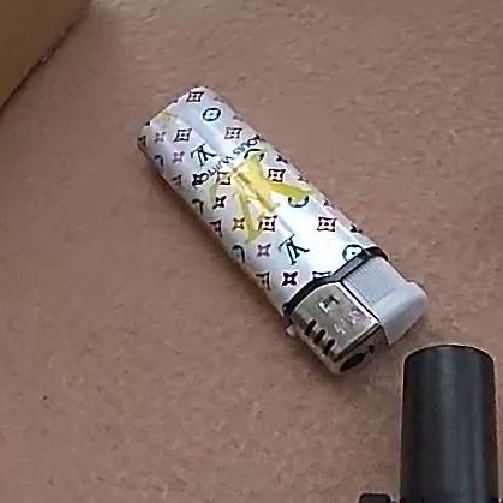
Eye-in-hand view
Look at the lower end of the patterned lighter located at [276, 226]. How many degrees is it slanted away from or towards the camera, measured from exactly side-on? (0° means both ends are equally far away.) 37 degrees towards the camera
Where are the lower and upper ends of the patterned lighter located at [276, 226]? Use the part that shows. [387, 350] and [168, 102]
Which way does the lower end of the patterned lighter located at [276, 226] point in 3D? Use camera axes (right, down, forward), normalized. (0.53, 0.63, -0.57)
